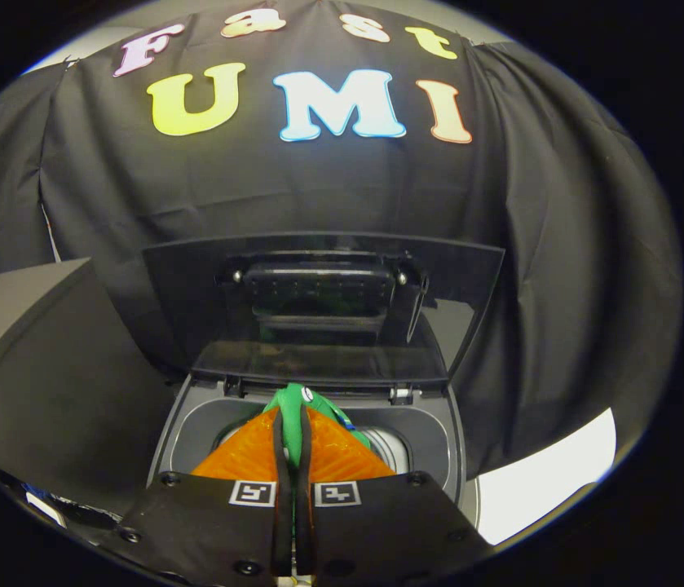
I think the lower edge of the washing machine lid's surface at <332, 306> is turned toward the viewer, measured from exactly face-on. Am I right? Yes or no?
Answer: no
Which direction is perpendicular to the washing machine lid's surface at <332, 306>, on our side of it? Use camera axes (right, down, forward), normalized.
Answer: x=-0.04, y=0.49, z=-0.87
